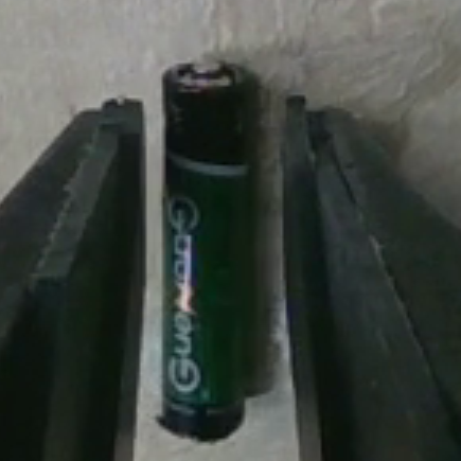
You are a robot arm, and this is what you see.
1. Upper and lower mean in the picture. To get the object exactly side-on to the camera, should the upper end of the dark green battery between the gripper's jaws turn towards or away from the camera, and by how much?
Turn it away from the camera by 23°
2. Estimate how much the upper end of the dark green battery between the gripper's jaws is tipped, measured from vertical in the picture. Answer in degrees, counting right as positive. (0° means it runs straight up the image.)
0
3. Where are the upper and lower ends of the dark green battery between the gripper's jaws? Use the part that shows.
(204, 61) and (206, 440)
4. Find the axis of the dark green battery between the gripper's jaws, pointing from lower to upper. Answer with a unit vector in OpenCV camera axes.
x=0.00, y=-0.93, z=-0.37
